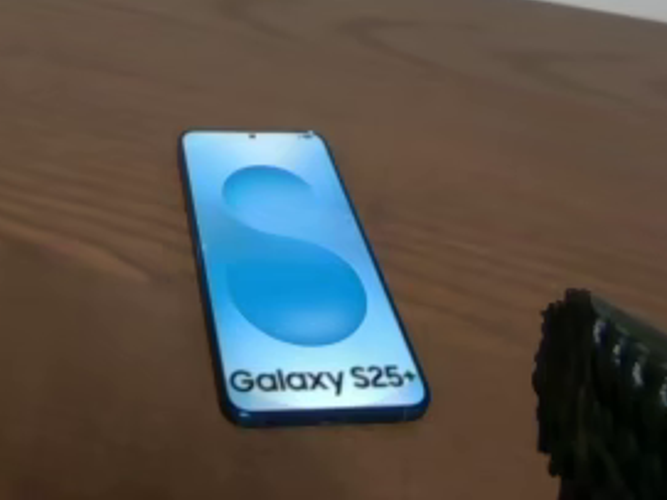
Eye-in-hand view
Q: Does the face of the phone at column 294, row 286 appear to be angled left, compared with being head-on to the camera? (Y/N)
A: N
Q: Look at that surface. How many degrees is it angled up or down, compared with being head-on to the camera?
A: Up by 43°.
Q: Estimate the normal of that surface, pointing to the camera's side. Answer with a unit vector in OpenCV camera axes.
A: [0.22, -0.70, -0.68]
